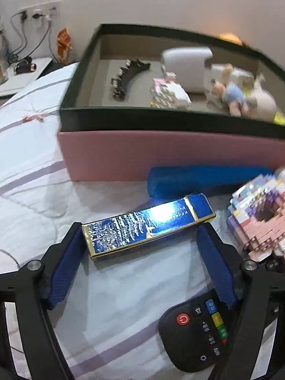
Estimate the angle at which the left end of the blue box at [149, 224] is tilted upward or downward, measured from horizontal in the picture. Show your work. Ends: left [85, 242]; right [211, 203]
Result: 18 deg down.
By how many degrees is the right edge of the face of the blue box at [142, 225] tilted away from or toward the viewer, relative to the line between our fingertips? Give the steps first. Normal (right, down, forward): [0.12, -0.48, -0.87]
Line between the fingertips: [1.00, 0.00, 0.02]
Result: 6 deg away.
